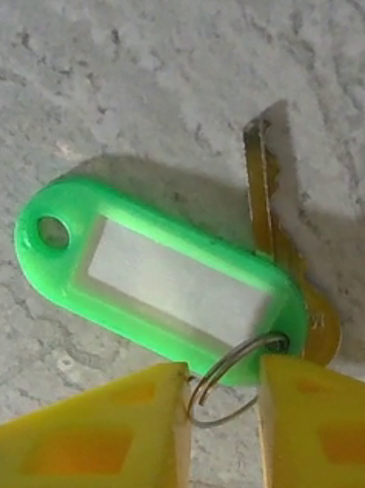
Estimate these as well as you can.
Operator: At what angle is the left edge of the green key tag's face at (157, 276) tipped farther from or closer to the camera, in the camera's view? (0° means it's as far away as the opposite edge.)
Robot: 17° farther from the camera.
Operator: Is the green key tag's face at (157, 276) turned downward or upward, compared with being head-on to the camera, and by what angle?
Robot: 25° downward.
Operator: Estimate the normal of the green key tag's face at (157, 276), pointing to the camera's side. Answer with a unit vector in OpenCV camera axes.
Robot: x=-0.23, y=0.37, z=-0.90
